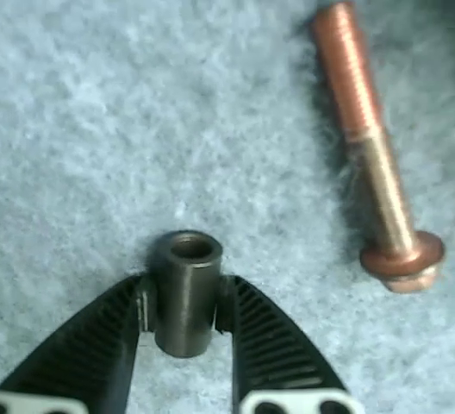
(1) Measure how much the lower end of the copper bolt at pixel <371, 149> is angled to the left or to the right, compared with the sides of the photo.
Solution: Right by 17°
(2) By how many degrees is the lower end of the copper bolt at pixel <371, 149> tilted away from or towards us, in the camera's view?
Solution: Away by 24°
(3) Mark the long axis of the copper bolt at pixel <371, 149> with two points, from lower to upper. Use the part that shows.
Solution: <414, 291> and <328, 6>
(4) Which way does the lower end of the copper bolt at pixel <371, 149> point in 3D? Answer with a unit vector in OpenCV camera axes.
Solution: [0.39, 0.84, 0.37]
